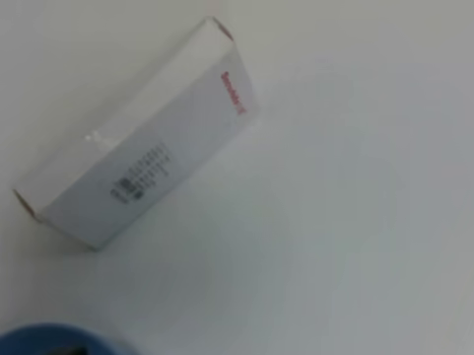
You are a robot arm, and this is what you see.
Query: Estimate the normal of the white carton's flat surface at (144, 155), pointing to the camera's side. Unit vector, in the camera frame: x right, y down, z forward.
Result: [0.63, 0.65, -0.42]
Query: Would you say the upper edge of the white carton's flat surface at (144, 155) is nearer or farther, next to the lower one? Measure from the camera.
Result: Nearer.
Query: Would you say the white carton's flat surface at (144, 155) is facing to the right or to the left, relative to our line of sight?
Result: Right.
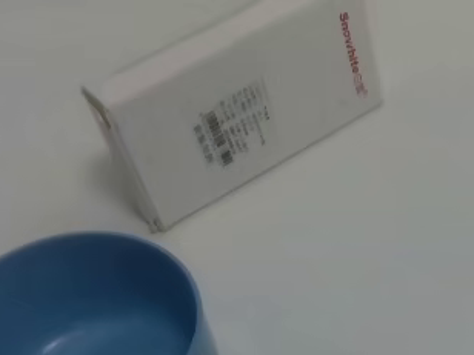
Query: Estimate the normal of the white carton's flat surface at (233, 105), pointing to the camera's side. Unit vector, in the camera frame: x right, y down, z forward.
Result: [0.51, 0.43, -0.74]
